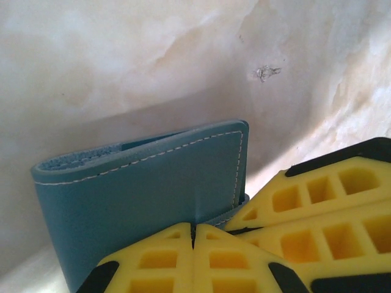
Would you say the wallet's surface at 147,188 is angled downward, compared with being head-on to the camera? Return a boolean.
True
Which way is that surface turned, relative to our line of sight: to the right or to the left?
Right.
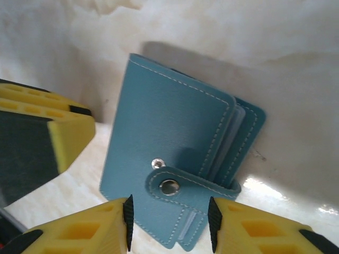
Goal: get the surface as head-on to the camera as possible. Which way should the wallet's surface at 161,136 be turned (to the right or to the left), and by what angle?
Turn it 33 deg right.
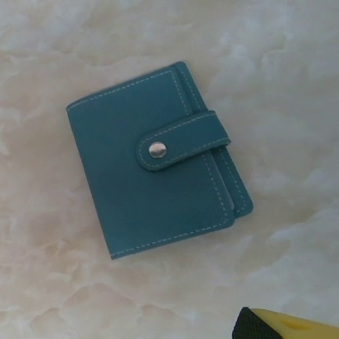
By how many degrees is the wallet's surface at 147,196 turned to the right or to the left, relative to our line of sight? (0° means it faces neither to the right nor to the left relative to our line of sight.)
7 deg left.
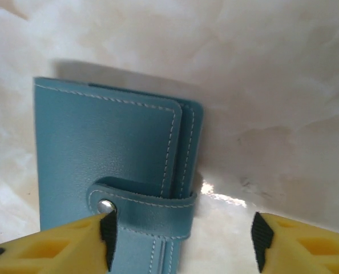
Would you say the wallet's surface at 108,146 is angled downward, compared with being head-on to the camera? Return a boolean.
True
